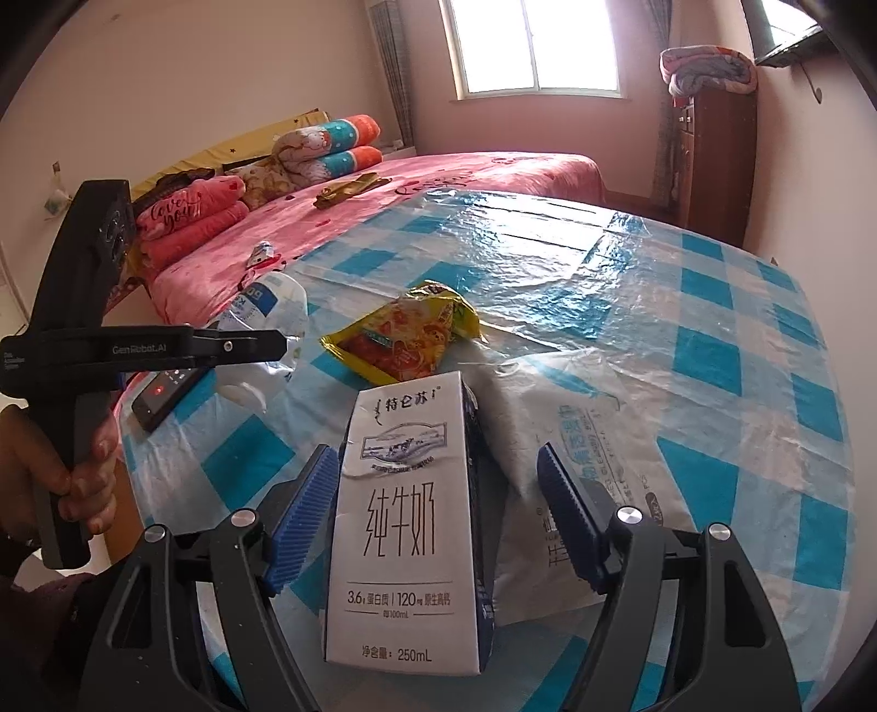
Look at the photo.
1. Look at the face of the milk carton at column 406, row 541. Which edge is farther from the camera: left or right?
left
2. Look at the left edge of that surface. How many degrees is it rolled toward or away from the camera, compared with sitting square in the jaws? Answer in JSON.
{"direction": "away", "degrees": 16}
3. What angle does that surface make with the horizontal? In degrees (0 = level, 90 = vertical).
8 degrees
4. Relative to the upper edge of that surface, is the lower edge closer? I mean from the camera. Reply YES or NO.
YES
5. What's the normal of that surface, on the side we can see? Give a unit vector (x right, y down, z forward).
(-0.28, -0.71, -0.65)
